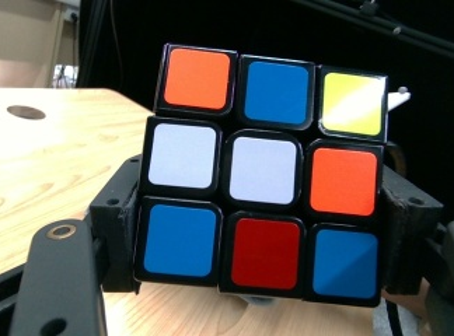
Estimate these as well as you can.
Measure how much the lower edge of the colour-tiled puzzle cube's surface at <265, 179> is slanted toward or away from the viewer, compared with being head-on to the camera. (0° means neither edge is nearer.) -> toward by 4°
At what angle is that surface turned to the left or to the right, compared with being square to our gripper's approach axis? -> left by 1°
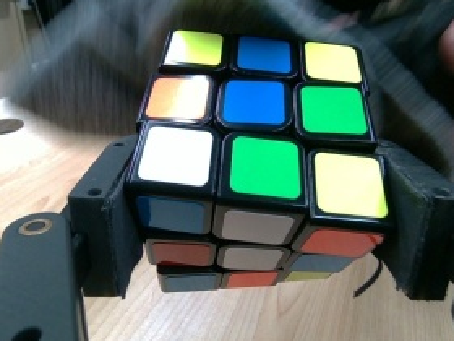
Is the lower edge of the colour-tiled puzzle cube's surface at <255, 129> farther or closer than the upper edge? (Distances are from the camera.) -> closer
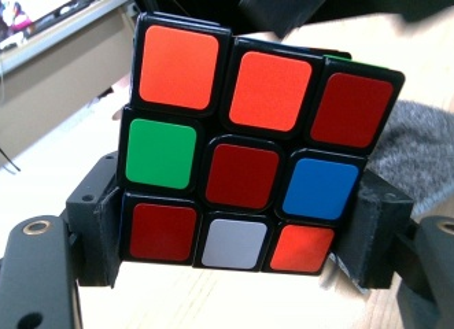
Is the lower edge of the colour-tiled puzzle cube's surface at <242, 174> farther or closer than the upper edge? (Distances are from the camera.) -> farther
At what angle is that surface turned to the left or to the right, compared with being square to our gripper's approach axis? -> left by 1°
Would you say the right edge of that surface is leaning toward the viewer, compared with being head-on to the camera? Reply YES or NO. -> NO
